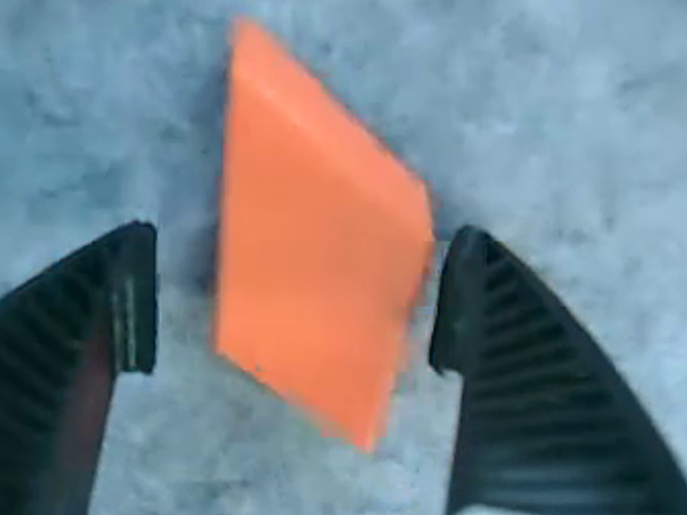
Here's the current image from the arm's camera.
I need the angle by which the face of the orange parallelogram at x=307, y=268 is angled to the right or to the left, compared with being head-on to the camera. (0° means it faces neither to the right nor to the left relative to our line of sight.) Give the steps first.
Normal (right, down, forward): [0.09, 0.64, -0.76]
Result: To the right by 5 degrees
